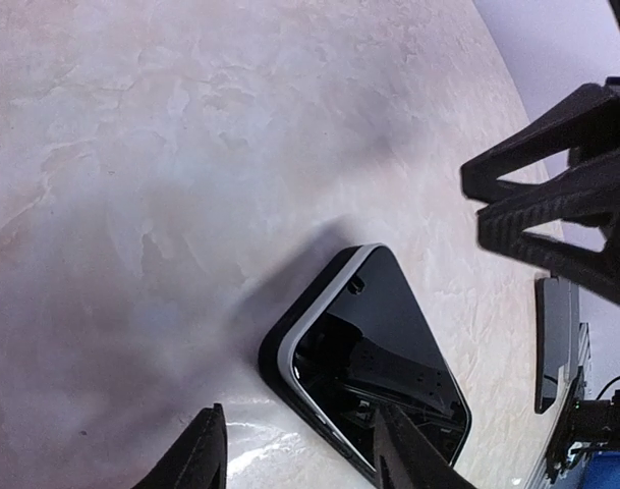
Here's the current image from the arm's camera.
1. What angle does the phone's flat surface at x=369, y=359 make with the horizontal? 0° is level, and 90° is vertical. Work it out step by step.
Normal (right, down, forward): x=0.62, y=-0.14, z=-0.77
Up: x=0.61, y=-0.17, z=-0.78
Result: 2 degrees.
